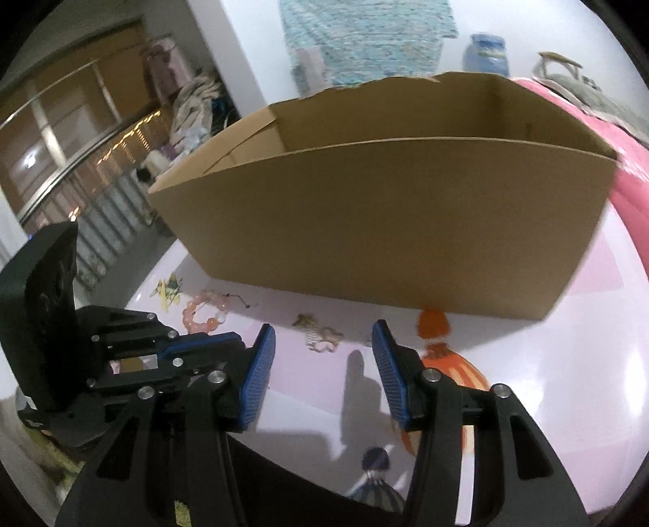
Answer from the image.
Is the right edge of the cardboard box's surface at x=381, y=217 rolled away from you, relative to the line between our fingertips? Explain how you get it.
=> Normal (right, down, forward): x=-0.33, y=0.78, z=-0.53
Line between the fingertips: x=1.00, y=0.00, z=0.01
Result: no
